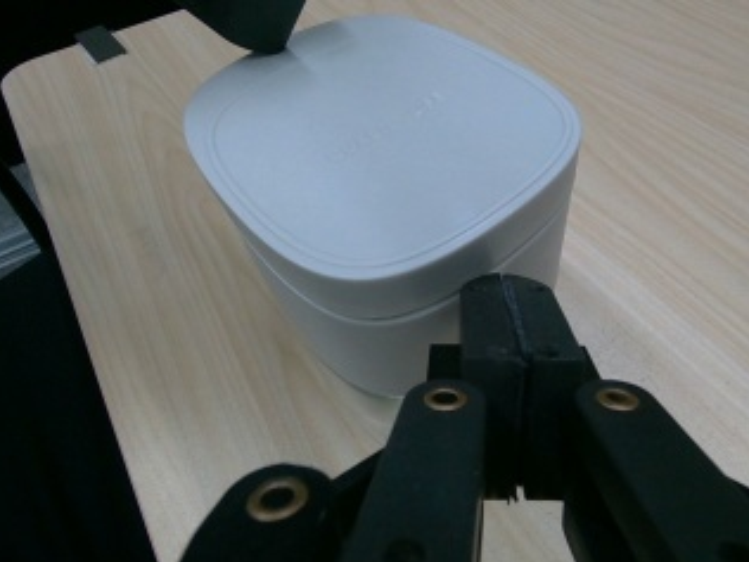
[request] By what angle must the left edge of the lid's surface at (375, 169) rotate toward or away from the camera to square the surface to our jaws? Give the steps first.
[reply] Normal (right, down, forward): [-0.15, -0.54, -0.83]
Line between the fingertips: [0.99, 0.00, -0.15]
Result: Turn it 2 degrees toward the camera.
